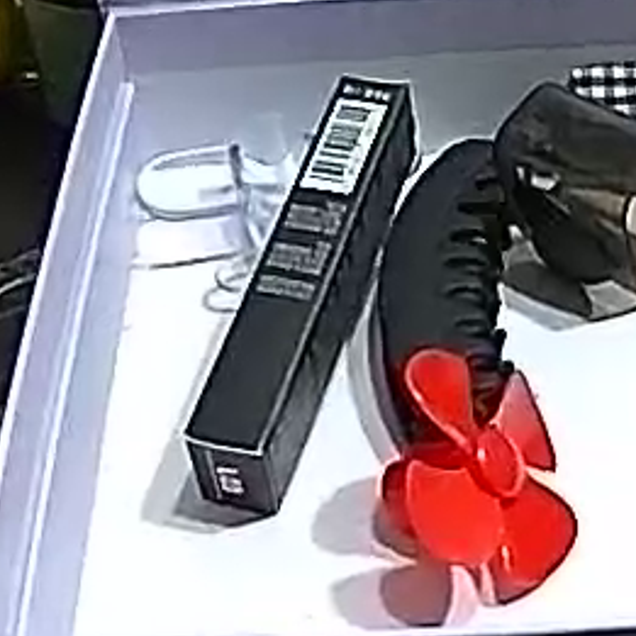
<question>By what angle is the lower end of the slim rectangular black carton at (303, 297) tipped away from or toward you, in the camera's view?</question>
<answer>Toward me by 36°</answer>
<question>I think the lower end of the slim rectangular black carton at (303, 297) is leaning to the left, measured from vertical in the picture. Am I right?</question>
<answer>Yes</answer>
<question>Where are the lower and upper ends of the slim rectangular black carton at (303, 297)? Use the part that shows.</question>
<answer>(219, 518) and (388, 77)</answer>
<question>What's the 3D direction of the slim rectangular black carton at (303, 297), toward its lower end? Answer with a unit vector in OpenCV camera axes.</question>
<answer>[-0.29, 0.78, -0.56]</answer>
